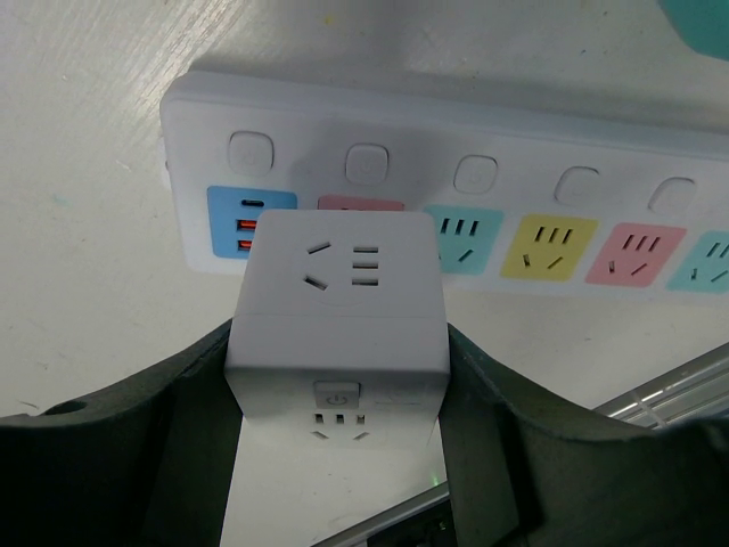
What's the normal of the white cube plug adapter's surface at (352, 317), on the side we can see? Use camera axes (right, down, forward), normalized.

x=0.01, y=-0.60, z=-0.80

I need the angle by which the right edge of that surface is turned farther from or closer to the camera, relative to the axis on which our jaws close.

Farther by 1 deg.

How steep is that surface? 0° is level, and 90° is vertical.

76 deg.

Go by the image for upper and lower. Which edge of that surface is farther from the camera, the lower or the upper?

Upper.

